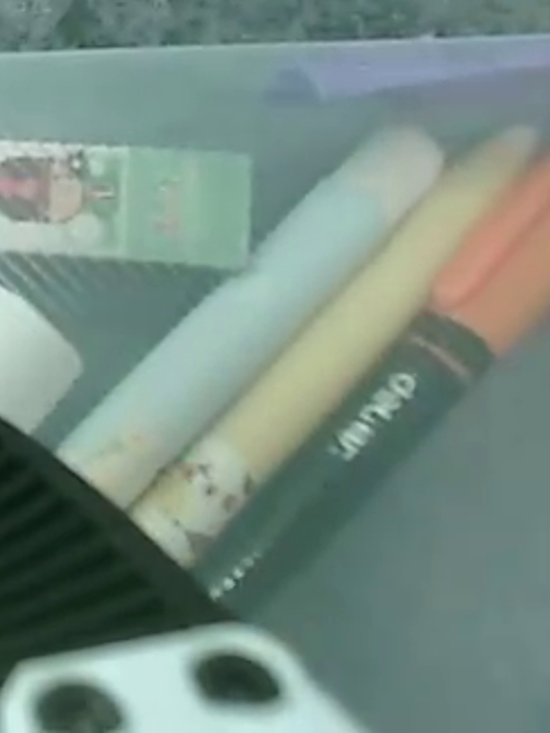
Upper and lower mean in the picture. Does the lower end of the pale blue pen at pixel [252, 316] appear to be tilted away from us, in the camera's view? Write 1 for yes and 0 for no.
0

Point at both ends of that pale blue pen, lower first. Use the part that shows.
[89, 486] and [425, 135]

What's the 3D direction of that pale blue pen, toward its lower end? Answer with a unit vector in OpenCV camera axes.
x=-0.63, y=0.71, z=-0.32

